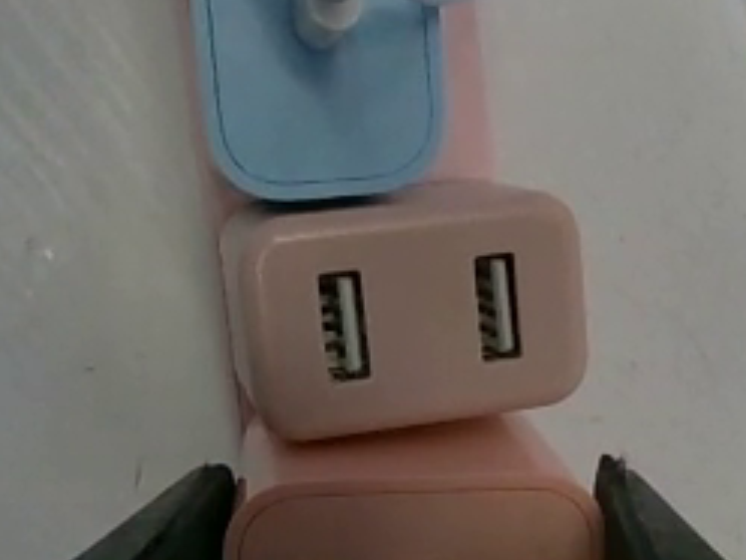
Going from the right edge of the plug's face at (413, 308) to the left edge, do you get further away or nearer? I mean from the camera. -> nearer
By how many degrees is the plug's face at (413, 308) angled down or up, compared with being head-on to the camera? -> down by 6 degrees
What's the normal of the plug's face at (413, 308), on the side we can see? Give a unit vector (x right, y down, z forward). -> (0.14, 0.08, -0.99)
